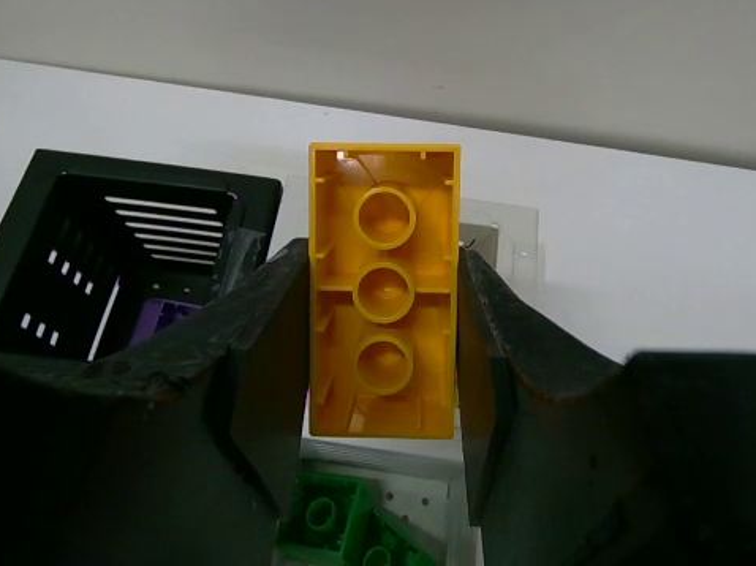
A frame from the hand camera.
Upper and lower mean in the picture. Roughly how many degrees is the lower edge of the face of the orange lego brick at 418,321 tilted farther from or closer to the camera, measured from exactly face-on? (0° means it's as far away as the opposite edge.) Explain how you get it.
Normal (right, down, forward): (-0.05, 0.03, -1.00)
Result: 5 degrees farther
